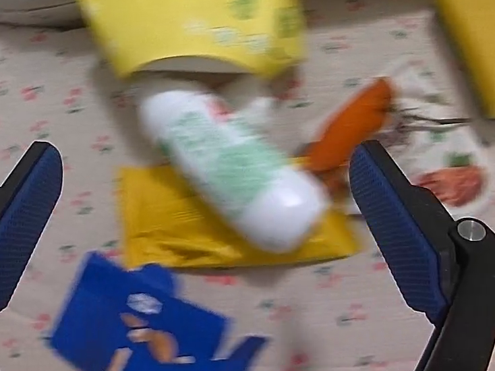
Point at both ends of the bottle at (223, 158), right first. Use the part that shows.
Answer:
(308, 235) and (142, 77)
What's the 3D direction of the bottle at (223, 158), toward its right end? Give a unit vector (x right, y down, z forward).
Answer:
[0.70, 0.67, -0.25]
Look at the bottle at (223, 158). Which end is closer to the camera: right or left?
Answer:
The right end.
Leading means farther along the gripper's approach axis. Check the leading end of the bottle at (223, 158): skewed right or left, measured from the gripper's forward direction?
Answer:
Left.
